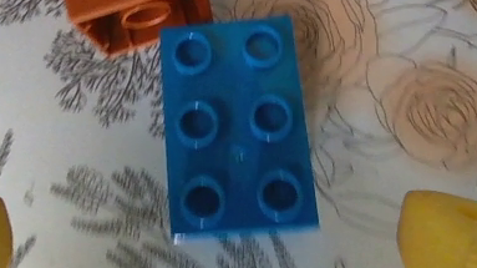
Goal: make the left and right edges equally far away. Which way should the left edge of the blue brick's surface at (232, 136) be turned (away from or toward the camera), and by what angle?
turn it 1° toward the camera
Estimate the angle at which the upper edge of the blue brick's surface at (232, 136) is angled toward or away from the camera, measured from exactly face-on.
6° away
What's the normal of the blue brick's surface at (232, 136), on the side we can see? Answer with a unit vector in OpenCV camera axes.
x=-0.01, y=-0.11, z=-0.99
